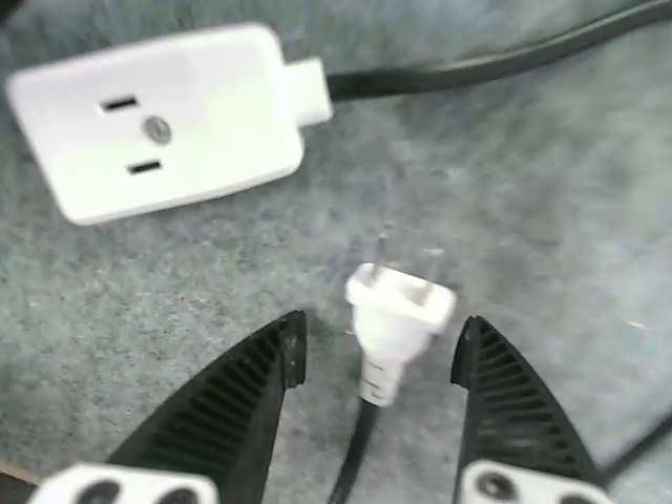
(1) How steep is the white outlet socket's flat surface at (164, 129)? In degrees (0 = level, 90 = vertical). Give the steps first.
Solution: Normal (right, down, forward): (0.03, 0.35, -0.94)
Up: (0.02, 0.36, -0.93)
Result: 1 deg
